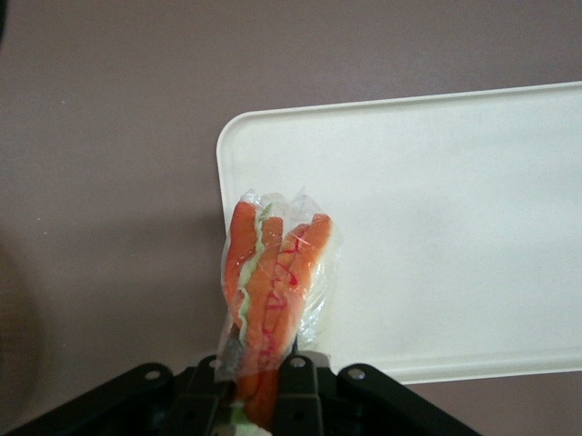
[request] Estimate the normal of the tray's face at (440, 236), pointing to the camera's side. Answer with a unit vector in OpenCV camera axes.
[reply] [-0.01, 0.15, -0.99]
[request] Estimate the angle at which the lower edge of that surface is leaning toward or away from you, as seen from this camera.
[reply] away from me by 12°
